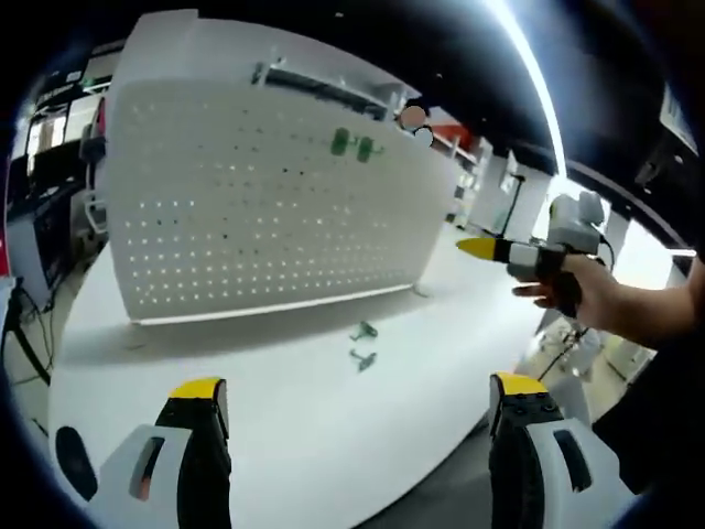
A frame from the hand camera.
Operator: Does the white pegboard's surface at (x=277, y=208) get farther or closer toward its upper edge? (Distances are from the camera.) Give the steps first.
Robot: Normal (right, down, forward): x=0.54, y=0.49, z=-0.68
Result: closer
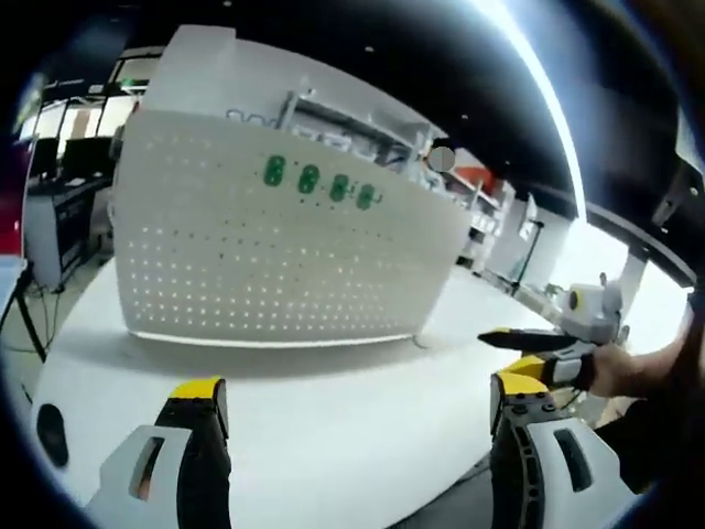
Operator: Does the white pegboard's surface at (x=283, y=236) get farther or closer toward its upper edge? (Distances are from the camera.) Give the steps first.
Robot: Normal (right, down, forward): x=0.44, y=0.43, z=-0.79
Result: closer
